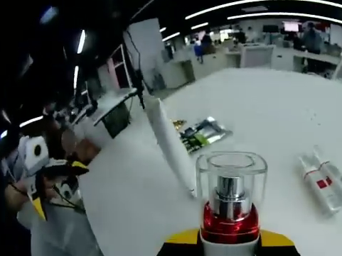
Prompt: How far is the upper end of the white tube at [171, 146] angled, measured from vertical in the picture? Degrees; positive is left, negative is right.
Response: 26

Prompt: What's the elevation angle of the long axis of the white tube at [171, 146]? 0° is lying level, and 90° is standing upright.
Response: 89 deg

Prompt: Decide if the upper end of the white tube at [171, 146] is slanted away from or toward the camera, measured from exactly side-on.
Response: Toward the camera

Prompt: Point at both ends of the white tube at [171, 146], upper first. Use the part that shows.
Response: [150, 98] and [196, 194]

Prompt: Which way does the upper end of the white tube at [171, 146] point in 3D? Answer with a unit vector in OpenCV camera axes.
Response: x=-0.36, y=-0.81, z=-0.46

